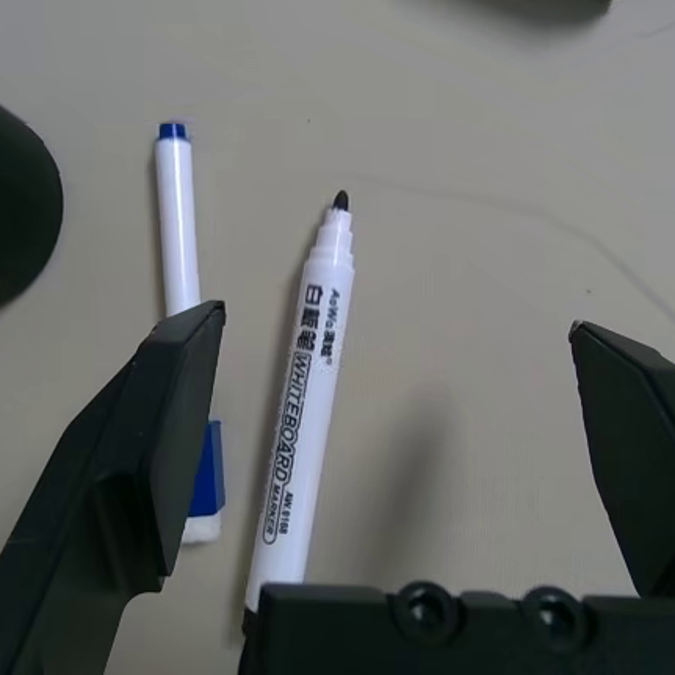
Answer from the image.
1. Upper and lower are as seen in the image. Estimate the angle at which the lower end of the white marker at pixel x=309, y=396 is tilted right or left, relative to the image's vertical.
10° left
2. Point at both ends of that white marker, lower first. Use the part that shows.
x=270, y=621 and x=343, y=191
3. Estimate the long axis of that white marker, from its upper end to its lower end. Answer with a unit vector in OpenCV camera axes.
(-0.17, 0.99, -0.01)
